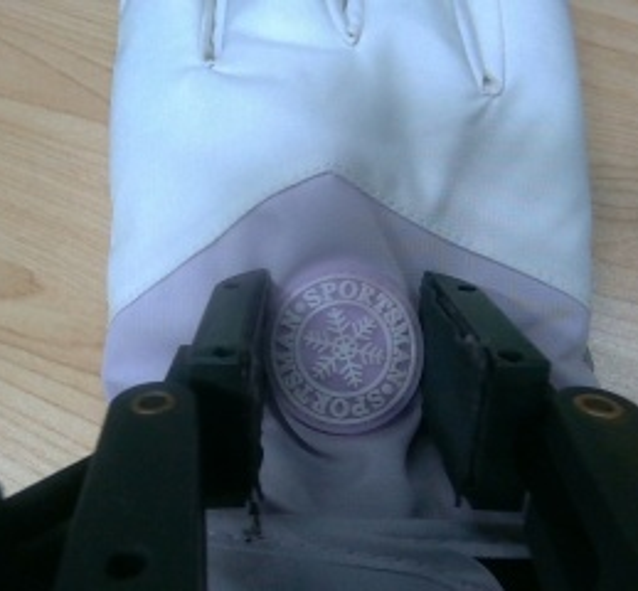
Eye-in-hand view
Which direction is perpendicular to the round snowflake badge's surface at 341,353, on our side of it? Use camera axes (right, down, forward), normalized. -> (0.06, -0.15, -0.99)
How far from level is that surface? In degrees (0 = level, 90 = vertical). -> 14°.
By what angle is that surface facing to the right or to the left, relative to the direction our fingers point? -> 0°.
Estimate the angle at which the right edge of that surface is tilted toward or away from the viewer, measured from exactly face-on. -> 6° away.
